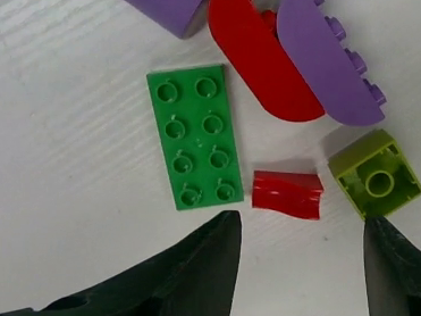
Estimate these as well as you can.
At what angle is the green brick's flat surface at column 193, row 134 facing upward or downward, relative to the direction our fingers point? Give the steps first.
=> Normal (right, down, forward): (-0.05, 0.32, -0.95)
Fingers: (0.15, -0.75, 0.64)
Result: Upward by 30°.
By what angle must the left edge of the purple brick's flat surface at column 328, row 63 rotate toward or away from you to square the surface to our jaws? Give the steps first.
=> Normal (right, down, forward): (-0.05, 0.31, -0.95)
Line between the fingertips: (0.97, 0.00, -0.23)
Result: Turn it away from me by 10°.
